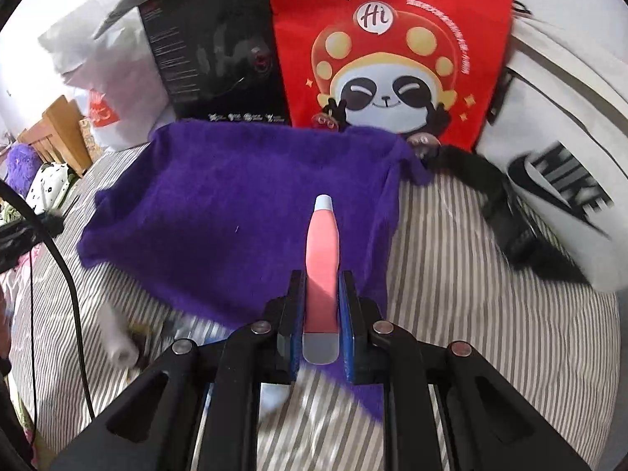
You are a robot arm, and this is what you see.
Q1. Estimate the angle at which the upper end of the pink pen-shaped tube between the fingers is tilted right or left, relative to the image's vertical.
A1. 1 degree right

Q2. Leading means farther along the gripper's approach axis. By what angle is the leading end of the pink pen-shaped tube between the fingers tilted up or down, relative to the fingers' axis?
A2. 45 degrees up

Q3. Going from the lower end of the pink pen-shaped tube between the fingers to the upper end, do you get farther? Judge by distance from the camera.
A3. yep

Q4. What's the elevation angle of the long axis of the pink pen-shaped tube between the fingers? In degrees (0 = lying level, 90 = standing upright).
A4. 6 degrees

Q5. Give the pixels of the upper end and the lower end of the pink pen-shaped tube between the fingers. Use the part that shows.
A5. [323, 195] and [320, 364]

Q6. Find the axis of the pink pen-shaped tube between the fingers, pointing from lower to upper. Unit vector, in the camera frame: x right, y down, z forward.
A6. (0.03, -0.91, 0.42)

